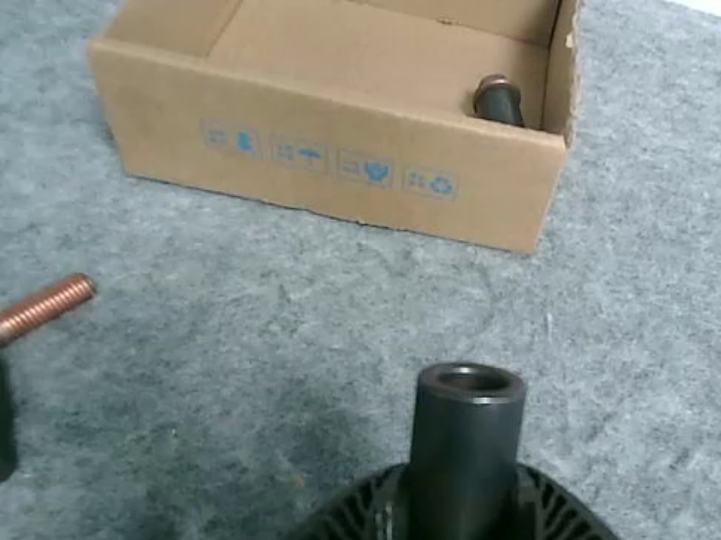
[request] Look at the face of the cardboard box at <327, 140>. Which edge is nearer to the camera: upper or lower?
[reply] the upper edge
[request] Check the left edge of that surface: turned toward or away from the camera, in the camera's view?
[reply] away from the camera
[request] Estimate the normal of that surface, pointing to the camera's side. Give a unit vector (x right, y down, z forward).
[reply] x=-0.22, y=0.73, z=-0.65
